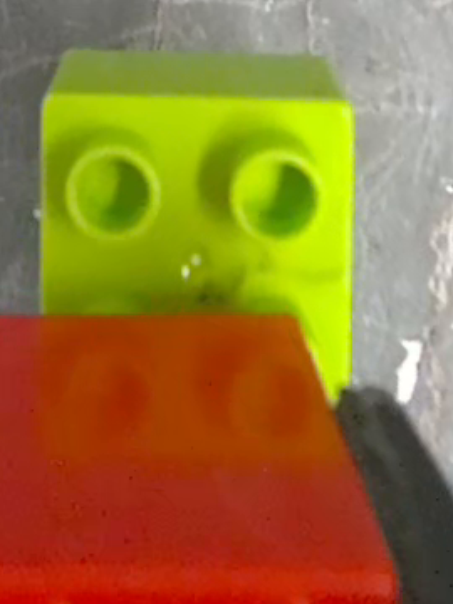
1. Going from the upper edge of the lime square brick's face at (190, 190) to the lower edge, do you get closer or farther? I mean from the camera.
Farther
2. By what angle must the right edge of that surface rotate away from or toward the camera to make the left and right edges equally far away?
0 degrees
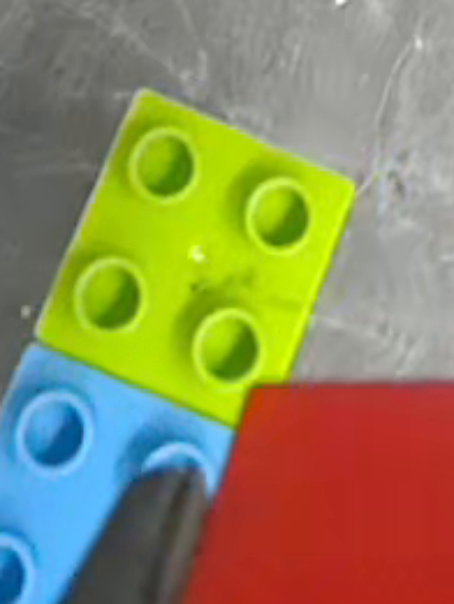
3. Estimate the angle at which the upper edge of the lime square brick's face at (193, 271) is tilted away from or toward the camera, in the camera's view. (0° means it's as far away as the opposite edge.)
2 degrees away
